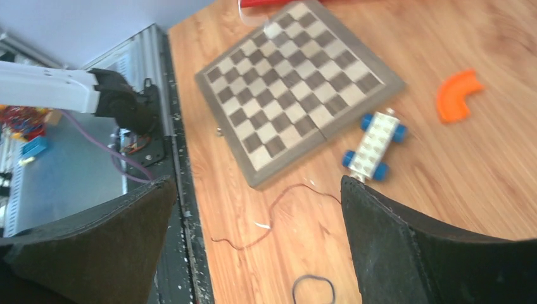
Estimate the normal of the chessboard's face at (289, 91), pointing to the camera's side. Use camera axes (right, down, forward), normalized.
x=-0.35, y=-0.32, z=-0.88
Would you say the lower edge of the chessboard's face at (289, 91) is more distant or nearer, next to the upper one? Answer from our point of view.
Nearer
